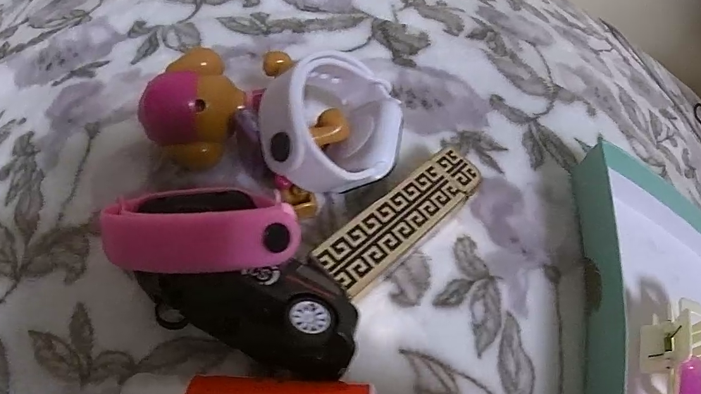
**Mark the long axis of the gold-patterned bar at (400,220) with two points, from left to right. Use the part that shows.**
(329,279) and (470,161)

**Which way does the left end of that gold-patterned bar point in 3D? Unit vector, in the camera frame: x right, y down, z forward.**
[-0.70, 0.52, -0.48]

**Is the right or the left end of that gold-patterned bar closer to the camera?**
left

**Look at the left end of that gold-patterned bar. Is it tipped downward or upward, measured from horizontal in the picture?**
down

